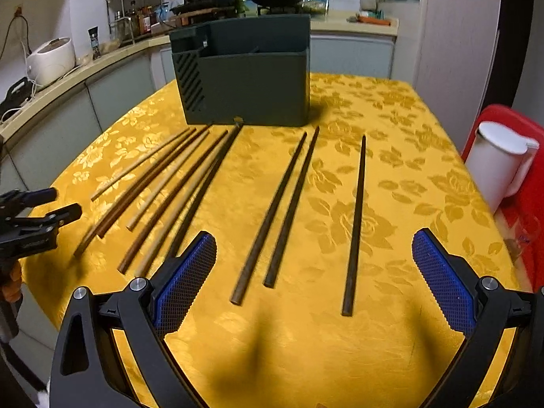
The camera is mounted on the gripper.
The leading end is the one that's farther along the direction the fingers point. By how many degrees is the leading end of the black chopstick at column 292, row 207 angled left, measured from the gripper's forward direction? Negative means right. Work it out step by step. Ends: upper column 318, row 127; lower column 267, row 287
Axis, lower to upper (right, down, forward): x=0.29, y=-0.71, z=0.64
Fingers: x=0.16, y=-0.40, z=0.90
Result: -10
